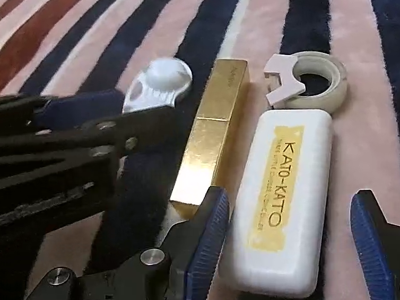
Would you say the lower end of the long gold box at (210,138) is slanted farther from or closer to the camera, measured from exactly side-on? Closer to the camera.
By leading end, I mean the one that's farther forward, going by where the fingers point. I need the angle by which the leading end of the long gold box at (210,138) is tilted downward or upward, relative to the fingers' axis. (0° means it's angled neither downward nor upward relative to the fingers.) 36 degrees upward.
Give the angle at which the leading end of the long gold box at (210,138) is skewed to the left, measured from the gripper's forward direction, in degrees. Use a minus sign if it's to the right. -13
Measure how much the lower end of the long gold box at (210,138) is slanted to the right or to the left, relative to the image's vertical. 20 degrees to the left.
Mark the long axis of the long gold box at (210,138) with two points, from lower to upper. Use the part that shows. (182,218) and (241,59)
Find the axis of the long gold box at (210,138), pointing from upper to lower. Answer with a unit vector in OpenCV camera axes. [-0.32, 0.83, -0.46]
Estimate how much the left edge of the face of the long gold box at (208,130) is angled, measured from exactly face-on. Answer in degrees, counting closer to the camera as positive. -19
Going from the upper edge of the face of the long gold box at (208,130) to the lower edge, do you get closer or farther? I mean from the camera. Closer.
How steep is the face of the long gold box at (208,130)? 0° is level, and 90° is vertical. 2 degrees.
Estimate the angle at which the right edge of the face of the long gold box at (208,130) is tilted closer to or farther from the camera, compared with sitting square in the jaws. 5 degrees closer to the camera.
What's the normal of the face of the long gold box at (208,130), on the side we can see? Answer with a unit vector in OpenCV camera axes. [-0.29, -0.55, -0.78]
